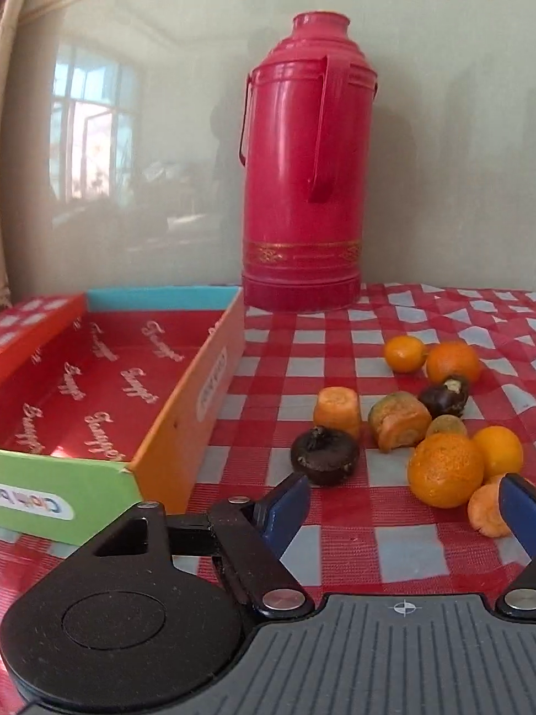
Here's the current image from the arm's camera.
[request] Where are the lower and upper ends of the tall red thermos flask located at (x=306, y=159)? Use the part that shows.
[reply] (x=299, y=311) and (x=325, y=11)
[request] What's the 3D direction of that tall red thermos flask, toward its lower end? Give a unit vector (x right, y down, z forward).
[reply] (0.05, 0.87, 0.49)
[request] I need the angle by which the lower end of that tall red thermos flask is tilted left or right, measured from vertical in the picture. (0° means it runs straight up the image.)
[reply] 5 deg left
